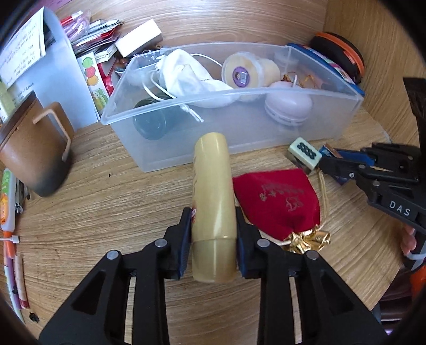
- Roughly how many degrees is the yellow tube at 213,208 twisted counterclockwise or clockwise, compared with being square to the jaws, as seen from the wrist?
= counterclockwise by 4°
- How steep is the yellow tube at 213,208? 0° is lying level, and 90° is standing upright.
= 5°
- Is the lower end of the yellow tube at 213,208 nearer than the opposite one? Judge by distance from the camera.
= yes
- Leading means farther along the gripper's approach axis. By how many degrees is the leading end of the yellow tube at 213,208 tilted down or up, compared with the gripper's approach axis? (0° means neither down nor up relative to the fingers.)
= up by 46°
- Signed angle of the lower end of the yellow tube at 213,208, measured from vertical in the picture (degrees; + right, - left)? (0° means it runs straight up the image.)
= 3
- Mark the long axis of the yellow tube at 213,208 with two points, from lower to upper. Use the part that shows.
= 217,282 and 209,132
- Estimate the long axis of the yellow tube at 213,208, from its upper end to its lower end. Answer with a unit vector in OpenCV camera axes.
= [0.05, 0.88, -0.47]
